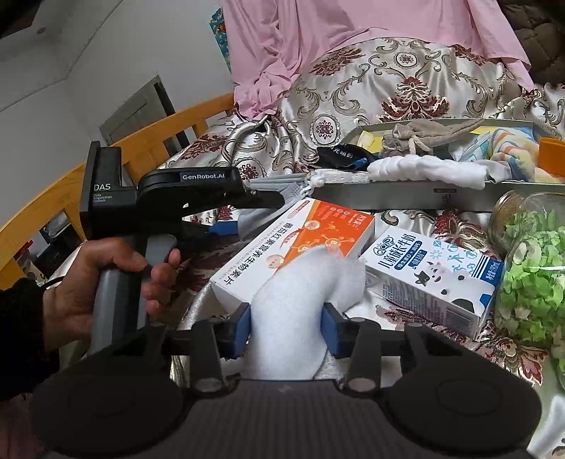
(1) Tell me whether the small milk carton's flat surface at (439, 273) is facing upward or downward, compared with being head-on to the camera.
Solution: upward
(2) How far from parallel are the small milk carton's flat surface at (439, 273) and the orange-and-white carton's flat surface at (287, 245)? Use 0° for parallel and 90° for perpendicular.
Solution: 16 degrees
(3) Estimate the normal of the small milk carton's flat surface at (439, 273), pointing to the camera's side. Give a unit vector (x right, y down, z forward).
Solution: [-0.40, -0.78, -0.48]
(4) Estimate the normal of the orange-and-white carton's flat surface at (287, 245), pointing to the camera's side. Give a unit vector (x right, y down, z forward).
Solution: [-0.16, -0.78, -0.61]
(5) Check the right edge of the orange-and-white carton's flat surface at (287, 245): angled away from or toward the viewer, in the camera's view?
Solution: toward the viewer
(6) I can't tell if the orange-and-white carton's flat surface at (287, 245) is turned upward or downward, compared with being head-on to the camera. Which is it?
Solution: upward
